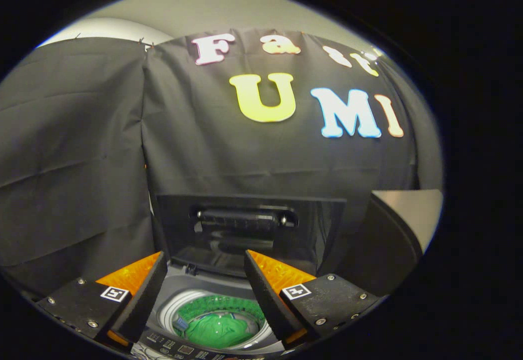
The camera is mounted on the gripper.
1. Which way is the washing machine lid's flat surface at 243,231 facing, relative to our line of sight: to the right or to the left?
To the left
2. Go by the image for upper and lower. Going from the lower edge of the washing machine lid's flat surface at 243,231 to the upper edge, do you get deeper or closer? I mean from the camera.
Closer
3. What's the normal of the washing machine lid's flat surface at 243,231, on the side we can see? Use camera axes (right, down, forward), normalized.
(-0.07, 0.22, -0.97)
